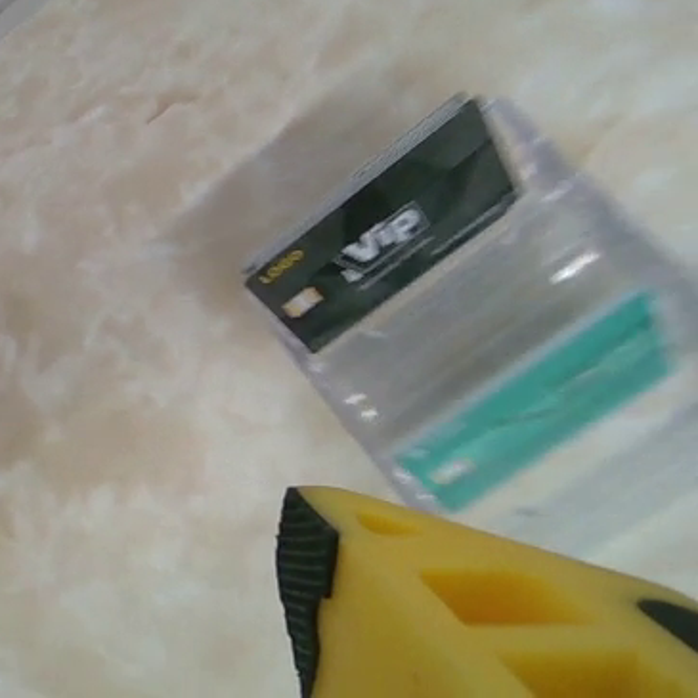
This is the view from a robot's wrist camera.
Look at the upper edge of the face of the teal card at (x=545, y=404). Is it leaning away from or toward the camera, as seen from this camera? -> toward
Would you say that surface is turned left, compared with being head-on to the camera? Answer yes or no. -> no
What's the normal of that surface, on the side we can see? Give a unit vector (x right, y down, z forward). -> [0.49, 0.65, -0.58]
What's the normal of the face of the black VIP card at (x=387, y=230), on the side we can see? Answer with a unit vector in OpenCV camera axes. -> [0.47, 0.62, -0.63]
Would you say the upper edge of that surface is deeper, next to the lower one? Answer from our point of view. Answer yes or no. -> no
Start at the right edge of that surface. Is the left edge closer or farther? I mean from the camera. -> closer
